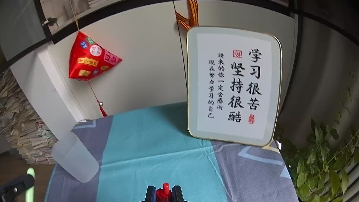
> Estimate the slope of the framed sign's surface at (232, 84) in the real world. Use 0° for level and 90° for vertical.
65°.
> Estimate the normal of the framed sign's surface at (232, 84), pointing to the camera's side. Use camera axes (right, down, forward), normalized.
x=-0.25, y=0.15, z=-0.96
